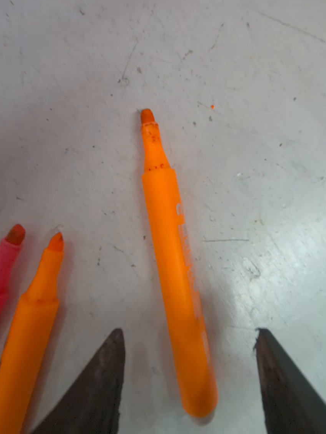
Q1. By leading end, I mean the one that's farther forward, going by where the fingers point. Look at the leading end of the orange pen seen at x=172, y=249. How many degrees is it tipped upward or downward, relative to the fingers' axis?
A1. 57 degrees up.

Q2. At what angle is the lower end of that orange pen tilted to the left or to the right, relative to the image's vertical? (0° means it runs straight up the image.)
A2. 10 degrees right.

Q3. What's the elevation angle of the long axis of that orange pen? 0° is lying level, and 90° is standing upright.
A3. 5 degrees.

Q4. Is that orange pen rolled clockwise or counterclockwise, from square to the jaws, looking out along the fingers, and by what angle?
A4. 13 degrees CCW.

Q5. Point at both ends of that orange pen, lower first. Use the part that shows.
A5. x=202, y=417 and x=148, y=108

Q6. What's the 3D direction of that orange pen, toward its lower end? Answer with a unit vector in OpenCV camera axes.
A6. [0.19, 0.98, -0.07]

